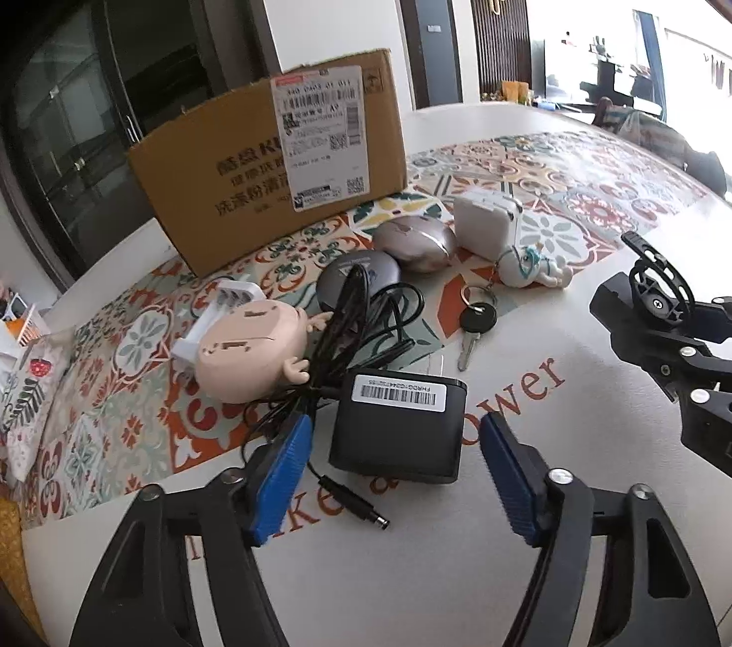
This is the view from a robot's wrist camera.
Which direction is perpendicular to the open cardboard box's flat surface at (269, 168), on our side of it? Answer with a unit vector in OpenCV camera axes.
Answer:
x=0.38, y=0.67, z=-0.64
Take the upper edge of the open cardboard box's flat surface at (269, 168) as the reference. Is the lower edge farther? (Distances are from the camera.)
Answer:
yep
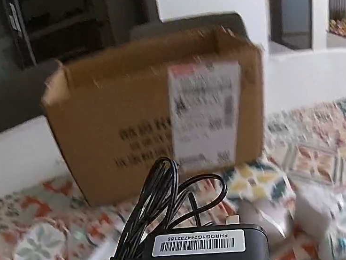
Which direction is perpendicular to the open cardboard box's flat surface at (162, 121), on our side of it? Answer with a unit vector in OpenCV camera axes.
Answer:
x=0.21, y=0.48, z=-0.85
